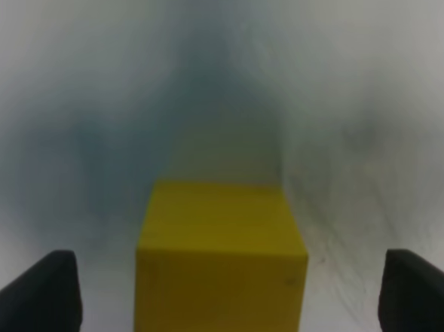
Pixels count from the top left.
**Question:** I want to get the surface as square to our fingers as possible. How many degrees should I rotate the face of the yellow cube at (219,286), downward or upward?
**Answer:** Turn it 8° down

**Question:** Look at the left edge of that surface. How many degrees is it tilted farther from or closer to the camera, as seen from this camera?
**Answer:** 2° closer

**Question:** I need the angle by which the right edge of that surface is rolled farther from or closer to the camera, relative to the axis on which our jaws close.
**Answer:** 1° farther

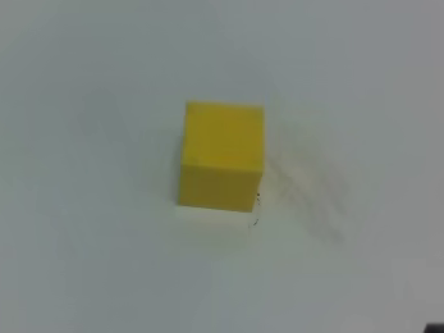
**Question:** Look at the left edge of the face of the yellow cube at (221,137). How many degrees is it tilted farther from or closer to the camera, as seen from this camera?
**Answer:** 6° closer

